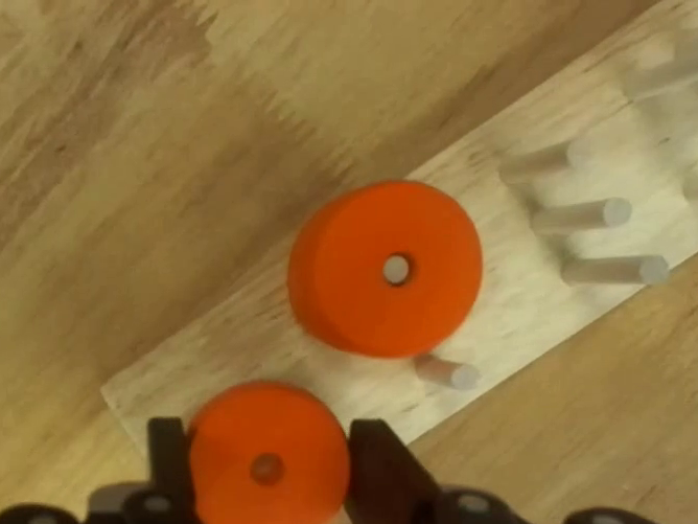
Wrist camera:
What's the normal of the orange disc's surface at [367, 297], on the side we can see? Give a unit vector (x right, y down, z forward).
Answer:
(0.23, -0.03, -0.97)
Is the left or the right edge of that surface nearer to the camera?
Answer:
the left edge
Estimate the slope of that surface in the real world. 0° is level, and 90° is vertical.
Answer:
3°
